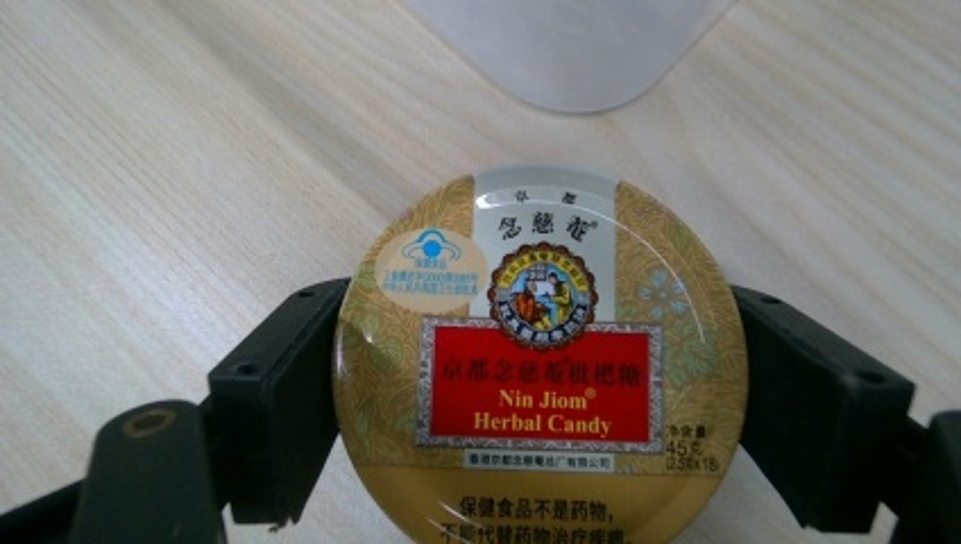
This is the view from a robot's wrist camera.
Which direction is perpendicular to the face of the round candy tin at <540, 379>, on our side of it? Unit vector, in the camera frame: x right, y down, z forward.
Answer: x=0.00, y=-0.14, z=-0.99
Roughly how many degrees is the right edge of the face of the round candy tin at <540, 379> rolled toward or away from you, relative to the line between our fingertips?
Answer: 0°
